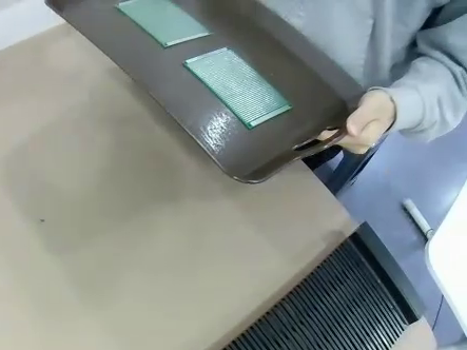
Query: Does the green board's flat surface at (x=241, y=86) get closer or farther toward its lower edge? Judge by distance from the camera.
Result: closer
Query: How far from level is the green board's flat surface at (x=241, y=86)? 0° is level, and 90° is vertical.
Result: 2 degrees
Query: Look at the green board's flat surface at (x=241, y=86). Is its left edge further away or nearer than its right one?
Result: nearer
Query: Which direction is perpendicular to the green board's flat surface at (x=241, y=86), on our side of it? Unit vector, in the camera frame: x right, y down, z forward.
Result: x=0.31, y=-0.52, z=-0.80
